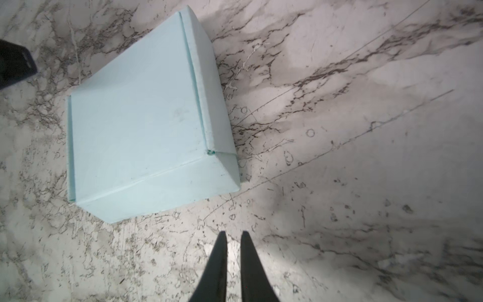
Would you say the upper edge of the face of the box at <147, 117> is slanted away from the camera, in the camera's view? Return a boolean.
True
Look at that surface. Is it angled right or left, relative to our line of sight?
Left.
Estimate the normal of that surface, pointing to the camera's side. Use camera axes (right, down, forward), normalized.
x=-0.33, y=-0.08, z=-0.94
